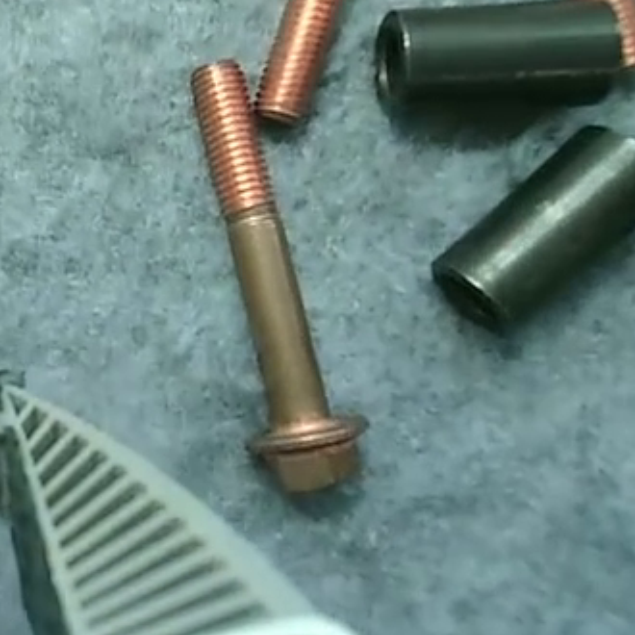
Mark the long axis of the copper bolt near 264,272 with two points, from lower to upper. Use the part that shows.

317,489 and 214,63

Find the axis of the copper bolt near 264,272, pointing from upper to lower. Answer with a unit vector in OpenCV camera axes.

(0.22, 0.97, -0.03)

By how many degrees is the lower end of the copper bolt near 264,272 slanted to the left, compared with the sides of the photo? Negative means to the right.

-14

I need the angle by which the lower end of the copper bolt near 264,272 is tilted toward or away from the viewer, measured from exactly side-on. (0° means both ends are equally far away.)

5 deg toward the viewer.

